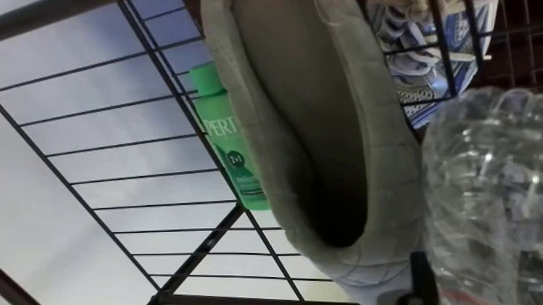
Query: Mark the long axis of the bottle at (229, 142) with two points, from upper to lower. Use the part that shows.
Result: (197, 65) and (258, 213)
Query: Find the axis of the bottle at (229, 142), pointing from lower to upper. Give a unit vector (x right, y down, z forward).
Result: (-0.31, -0.91, -0.29)
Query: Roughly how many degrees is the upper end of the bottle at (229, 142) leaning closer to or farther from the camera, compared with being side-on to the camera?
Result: 15° closer
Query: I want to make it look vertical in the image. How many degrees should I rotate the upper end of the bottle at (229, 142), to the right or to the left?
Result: turn it 22° right
